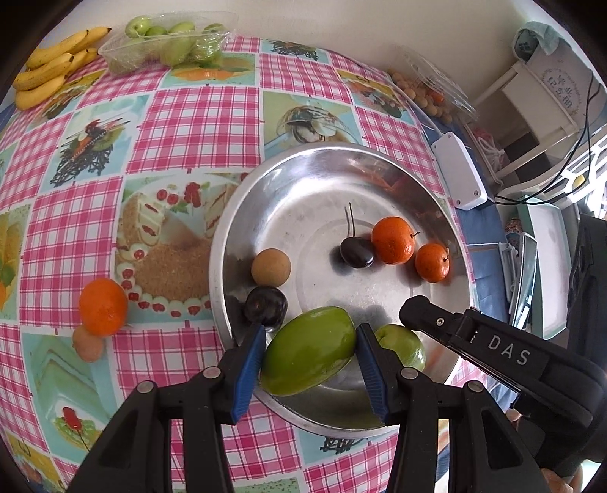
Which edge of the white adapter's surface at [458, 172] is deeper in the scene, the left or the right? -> left
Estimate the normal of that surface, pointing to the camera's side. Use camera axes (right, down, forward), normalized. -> x=-0.90, y=-0.03, z=-0.44
